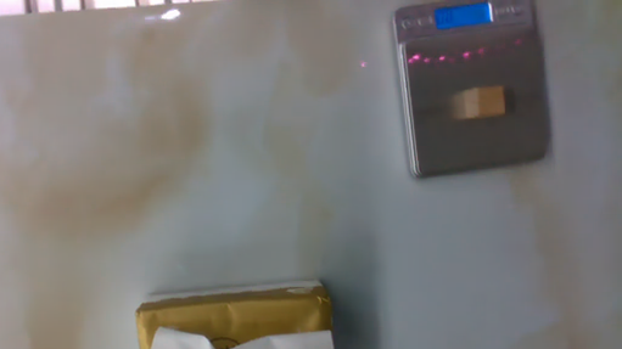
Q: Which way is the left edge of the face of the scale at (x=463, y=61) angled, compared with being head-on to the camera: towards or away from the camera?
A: towards the camera
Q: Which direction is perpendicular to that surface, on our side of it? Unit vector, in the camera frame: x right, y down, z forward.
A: (0.23, 0.00, -0.97)
